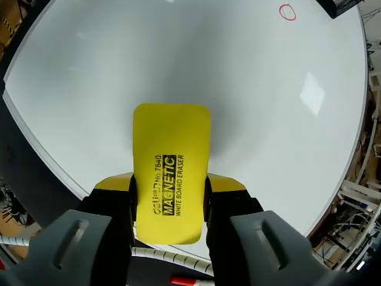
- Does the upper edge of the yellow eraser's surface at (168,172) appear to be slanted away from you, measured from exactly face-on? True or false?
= False.
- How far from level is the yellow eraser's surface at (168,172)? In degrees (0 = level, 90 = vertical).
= 4 degrees.
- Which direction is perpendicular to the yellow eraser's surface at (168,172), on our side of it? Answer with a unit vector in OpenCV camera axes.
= x=0.12, y=0.10, z=-0.99
